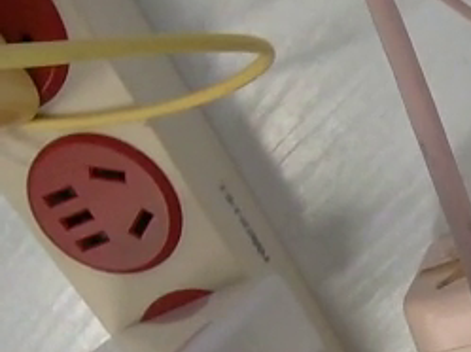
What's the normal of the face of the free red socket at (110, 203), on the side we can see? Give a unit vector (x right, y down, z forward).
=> x=-0.32, y=0.25, z=-0.92
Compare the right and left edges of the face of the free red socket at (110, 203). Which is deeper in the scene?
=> the left edge
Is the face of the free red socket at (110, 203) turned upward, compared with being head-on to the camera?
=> nope
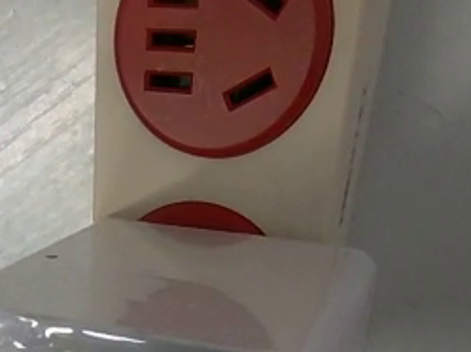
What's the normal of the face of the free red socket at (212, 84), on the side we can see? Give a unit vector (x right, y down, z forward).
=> x=-0.19, y=0.19, z=-0.96
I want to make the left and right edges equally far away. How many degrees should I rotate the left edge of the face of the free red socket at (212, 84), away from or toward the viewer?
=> turn it 13° toward the viewer
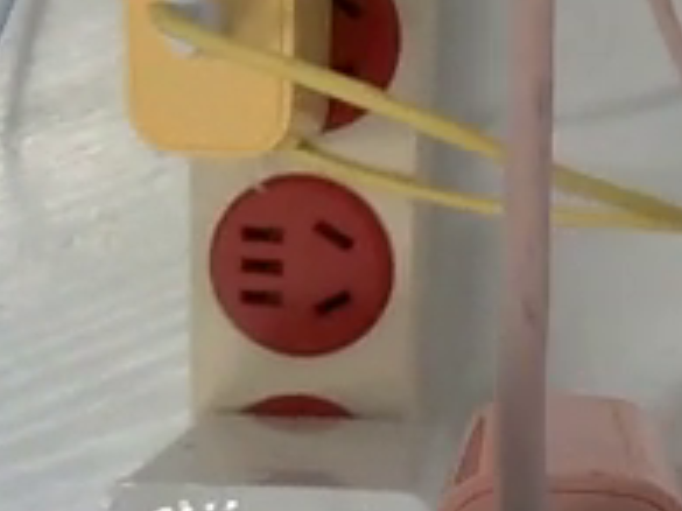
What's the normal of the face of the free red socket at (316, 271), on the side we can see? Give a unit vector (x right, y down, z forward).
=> x=-0.15, y=0.14, z=-0.98
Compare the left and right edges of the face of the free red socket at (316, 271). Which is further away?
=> the left edge
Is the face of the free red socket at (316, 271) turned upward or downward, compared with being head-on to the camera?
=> downward
